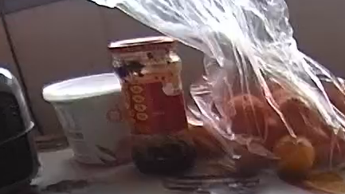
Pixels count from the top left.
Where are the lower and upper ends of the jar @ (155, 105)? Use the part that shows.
(165, 173) and (142, 37)
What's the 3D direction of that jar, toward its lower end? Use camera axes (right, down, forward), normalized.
[0.10, 0.98, 0.20]
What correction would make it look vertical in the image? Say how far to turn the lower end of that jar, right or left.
turn it left by 9°
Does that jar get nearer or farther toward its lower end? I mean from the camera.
farther
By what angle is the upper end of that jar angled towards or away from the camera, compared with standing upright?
0°
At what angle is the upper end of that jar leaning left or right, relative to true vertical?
right by 2°
